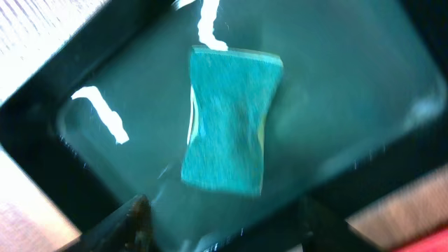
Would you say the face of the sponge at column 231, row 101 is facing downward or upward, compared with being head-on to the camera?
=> Downward
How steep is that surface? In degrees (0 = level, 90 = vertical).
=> 7 deg
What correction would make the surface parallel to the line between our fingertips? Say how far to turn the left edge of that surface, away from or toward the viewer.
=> Turn it 2 deg toward the viewer
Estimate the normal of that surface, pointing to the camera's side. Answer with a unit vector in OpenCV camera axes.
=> (-0.04, 0.32, -0.95)
